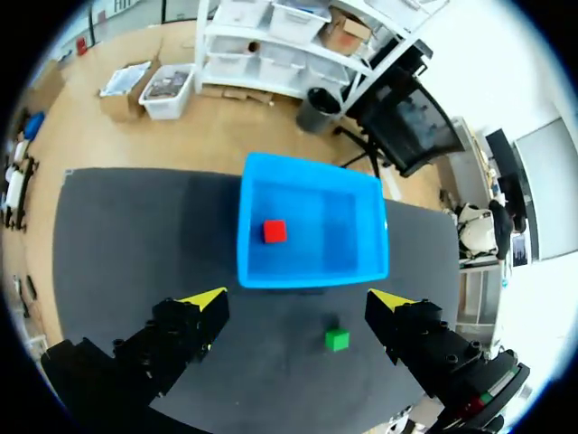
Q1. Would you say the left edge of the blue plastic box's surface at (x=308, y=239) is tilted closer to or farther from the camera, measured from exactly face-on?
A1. Closer

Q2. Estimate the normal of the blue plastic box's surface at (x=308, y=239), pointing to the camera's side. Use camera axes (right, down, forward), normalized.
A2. [0.31, -0.19, -0.93]

